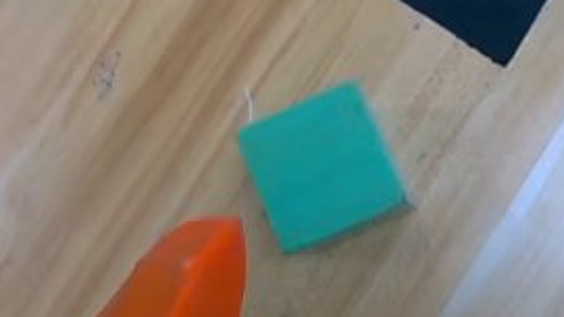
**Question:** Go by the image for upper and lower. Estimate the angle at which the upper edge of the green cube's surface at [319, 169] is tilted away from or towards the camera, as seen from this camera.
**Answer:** 7 degrees away

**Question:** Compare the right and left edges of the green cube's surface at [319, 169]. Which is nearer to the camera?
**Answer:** right

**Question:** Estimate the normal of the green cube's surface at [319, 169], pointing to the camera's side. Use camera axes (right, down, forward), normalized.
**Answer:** [-0.23, -0.13, -0.97]

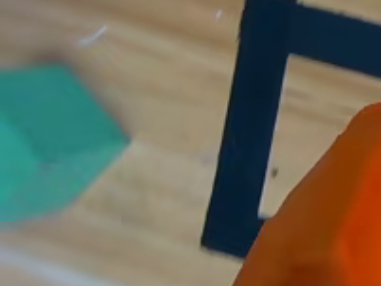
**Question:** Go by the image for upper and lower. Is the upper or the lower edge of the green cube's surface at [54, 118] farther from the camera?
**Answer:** upper

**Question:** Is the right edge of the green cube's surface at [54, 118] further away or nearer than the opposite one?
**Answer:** further away

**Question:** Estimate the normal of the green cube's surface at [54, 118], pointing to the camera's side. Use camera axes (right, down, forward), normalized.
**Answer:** [0.56, -0.60, -0.56]

